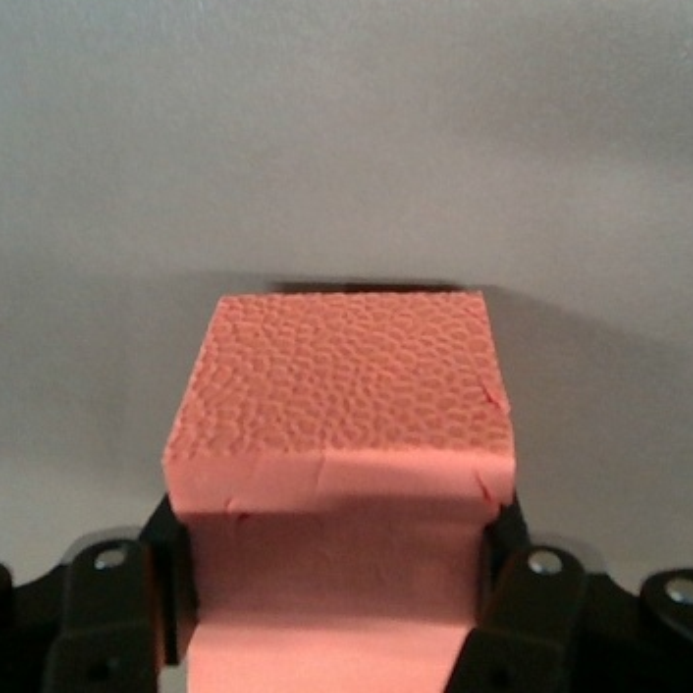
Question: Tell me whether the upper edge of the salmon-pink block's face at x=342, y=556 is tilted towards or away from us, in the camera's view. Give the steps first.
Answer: Normal (right, down, forward): (-0.05, 0.49, -0.87)
Result: towards us

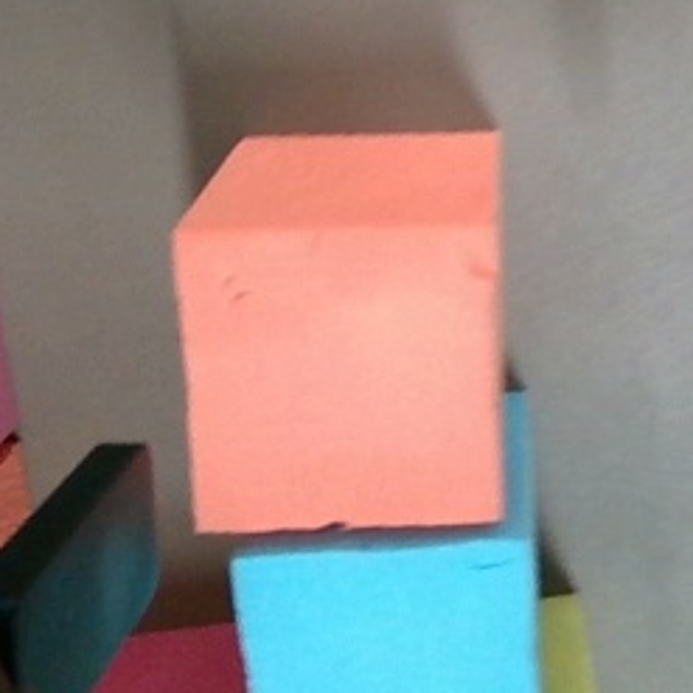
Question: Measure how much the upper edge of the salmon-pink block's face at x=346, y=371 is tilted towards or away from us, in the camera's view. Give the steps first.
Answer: Normal (right, down, forward): (-0.10, 0.43, -0.90)
Result: towards us by 27 deg

